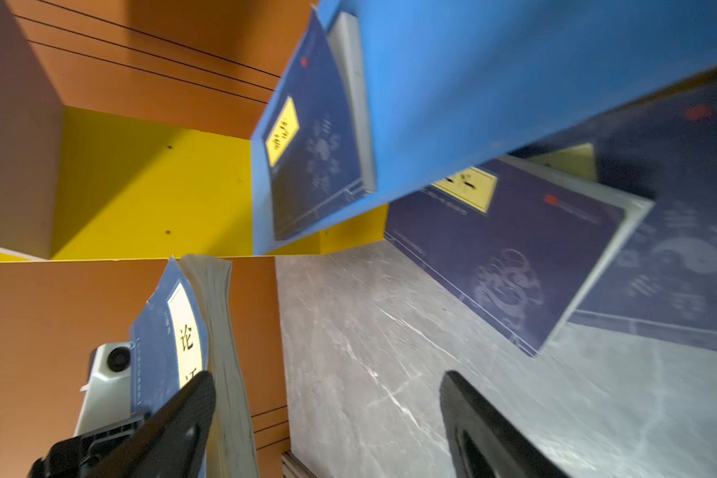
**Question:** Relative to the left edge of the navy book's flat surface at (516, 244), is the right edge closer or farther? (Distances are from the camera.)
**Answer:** Closer

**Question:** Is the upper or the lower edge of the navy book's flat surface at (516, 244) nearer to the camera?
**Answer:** Upper

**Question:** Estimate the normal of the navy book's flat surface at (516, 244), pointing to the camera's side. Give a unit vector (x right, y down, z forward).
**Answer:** (-0.83, 0.22, -0.50)

